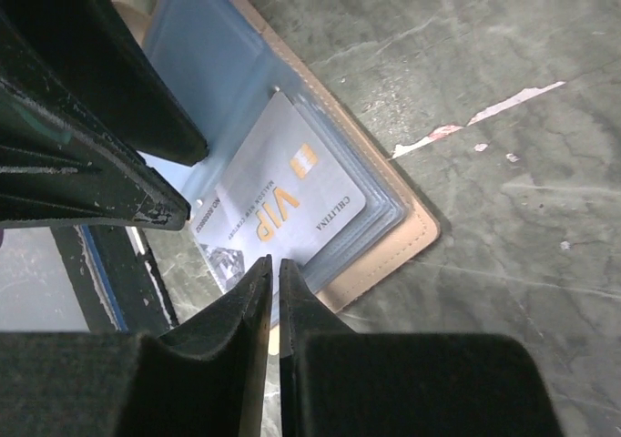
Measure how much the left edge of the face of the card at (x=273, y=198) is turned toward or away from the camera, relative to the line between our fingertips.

Away from the camera by 35°.

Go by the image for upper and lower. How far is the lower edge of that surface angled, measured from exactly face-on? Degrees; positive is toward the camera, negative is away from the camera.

-6

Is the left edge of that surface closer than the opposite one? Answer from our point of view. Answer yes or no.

No.

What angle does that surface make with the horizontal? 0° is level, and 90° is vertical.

7°.

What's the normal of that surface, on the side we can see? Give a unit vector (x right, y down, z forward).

[-0.54, 0.12, -0.83]

